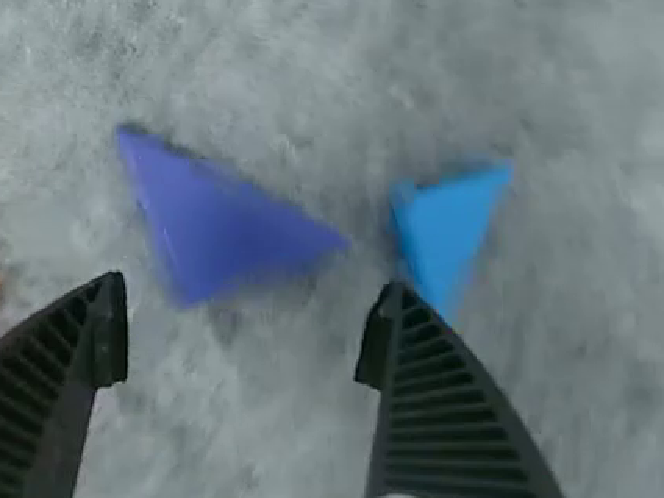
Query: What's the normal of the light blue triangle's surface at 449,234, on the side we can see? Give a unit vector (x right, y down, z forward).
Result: x=0.37, y=0.06, z=-0.93
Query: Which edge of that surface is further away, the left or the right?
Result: the right edge
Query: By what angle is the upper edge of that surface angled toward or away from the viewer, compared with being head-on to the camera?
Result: 3° toward the viewer
